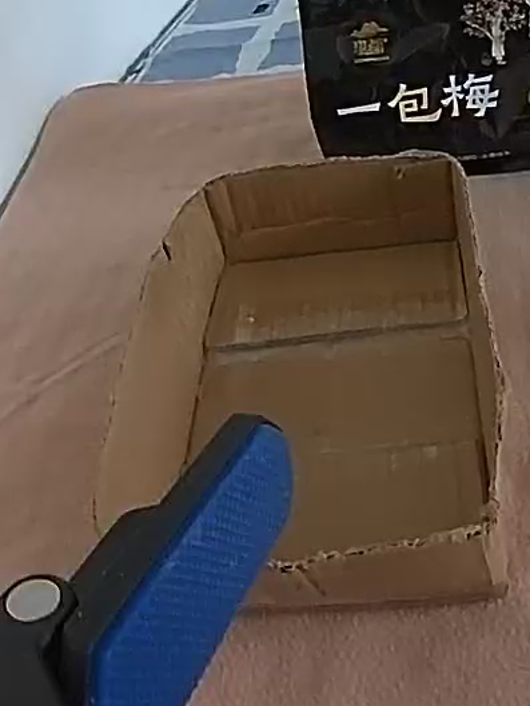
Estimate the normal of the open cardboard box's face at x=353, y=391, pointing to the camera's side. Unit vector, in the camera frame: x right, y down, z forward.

[-0.27, -0.69, -0.67]

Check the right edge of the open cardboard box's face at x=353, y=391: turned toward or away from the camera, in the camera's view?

Toward.

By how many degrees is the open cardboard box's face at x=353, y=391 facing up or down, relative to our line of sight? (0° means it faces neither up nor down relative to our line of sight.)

Up by 42°.

